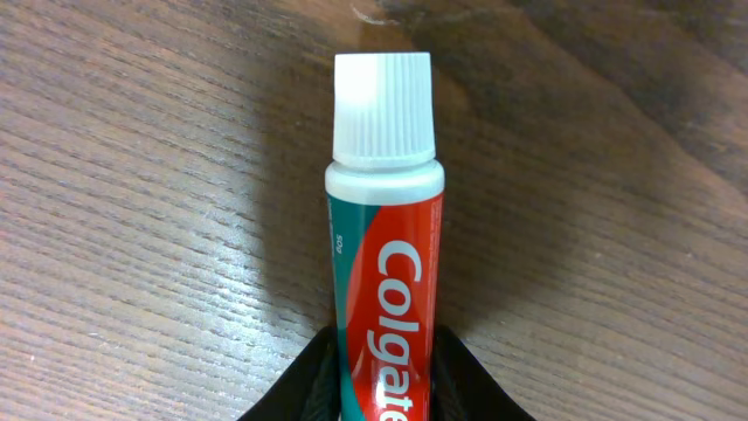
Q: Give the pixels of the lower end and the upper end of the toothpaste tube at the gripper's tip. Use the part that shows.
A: column 382, row 420 and column 386, row 53
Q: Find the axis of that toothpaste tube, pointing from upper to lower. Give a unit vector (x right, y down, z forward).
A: x=0.00, y=0.96, z=0.27
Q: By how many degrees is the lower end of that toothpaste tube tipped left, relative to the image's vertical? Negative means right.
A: 1
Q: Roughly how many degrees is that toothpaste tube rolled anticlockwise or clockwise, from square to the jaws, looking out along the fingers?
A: 0 deg.
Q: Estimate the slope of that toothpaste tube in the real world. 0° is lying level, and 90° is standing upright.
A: 3 deg.
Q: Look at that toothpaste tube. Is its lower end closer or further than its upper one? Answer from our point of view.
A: Further.
